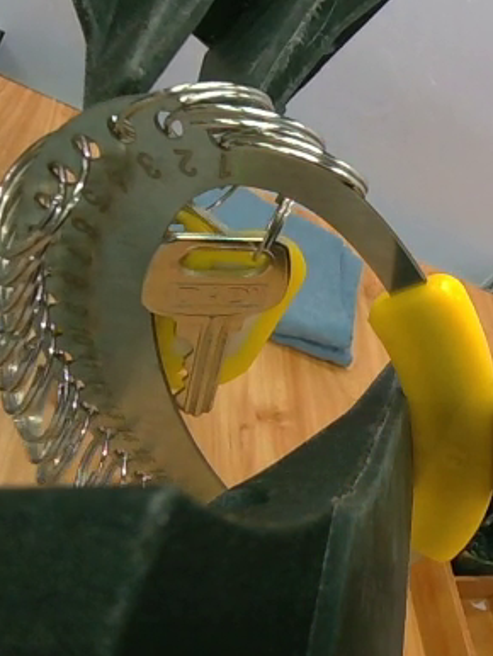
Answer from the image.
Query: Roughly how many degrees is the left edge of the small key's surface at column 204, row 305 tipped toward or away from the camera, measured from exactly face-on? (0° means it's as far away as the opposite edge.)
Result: 5° toward the camera
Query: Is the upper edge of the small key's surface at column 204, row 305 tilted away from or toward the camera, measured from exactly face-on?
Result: Toward the camera
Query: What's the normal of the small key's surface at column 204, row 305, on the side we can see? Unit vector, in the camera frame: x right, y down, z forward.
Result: [0.11, 0.60, -0.79]
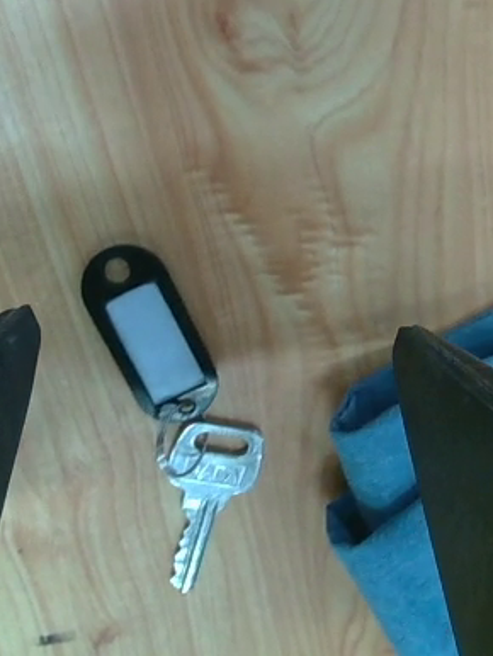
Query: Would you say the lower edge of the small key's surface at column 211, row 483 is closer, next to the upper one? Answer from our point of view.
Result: No
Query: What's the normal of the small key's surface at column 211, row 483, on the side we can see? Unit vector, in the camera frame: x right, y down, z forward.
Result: [0.16, 0.38, -0.91]
